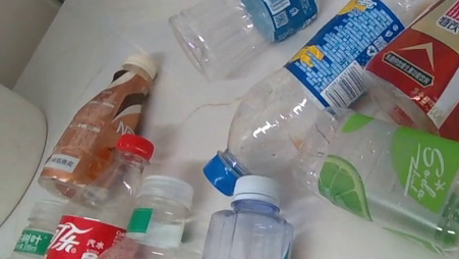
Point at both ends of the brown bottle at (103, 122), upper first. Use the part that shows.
(150, 57) and (52, 193)
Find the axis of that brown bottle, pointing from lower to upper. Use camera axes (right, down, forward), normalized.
[0.32, -0.73, 0.61]
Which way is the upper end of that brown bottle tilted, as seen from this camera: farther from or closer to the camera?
Farther
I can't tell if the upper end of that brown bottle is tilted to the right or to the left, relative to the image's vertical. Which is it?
Right
